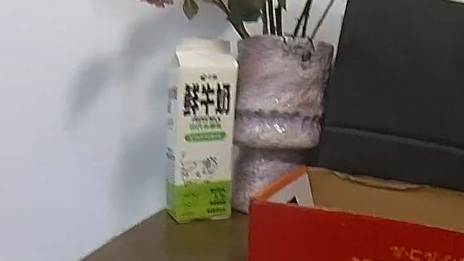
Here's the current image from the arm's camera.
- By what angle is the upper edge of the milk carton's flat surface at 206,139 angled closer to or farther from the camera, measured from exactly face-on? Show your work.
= Normal (right, down, forward): [0.30, 0.06, -0.95]
Result: 4° closer to the camera.
